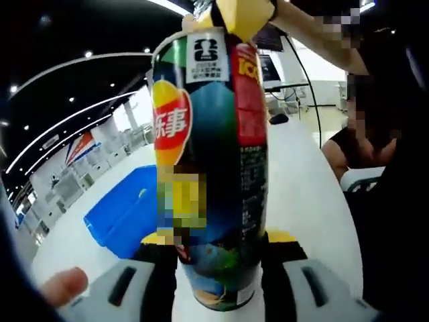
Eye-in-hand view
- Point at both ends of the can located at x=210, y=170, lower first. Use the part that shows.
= x=227, y=310 and x=201, y=28
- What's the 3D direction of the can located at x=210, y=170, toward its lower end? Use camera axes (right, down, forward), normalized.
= x=0.08, y=0.99, z=0.14
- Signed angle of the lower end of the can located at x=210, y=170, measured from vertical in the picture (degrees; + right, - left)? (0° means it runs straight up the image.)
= 5
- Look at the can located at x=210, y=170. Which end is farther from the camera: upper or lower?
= the lower end
